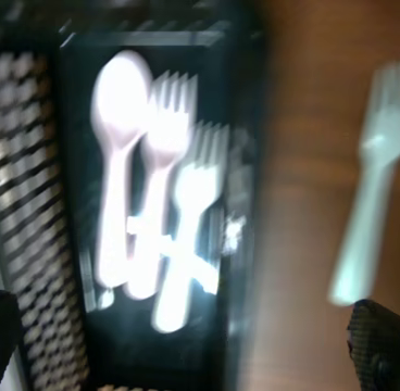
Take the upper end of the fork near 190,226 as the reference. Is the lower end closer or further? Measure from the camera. Further.
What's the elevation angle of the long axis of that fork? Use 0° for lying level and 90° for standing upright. 0 degrees.
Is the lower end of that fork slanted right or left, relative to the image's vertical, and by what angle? 13 degrees left.
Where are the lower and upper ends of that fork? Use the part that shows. 165,333 and 215,123
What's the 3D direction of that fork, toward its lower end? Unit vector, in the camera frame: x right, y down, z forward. (-0.22, 0.90, 0.38)
